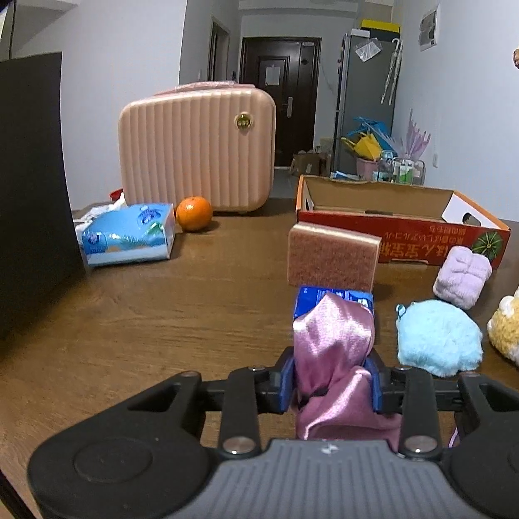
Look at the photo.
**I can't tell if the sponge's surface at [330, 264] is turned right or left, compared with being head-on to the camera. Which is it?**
Left.

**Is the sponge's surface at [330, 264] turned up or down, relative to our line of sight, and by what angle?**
Down by 23°.

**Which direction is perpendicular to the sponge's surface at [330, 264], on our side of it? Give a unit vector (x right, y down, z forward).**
[-0.47, 0.36, -0.80]

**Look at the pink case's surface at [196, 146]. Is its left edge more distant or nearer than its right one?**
More distant.

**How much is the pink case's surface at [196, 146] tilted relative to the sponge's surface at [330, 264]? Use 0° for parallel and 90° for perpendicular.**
23°.

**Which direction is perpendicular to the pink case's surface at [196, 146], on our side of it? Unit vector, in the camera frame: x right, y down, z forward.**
[-0.09, 0.46, -0.89]

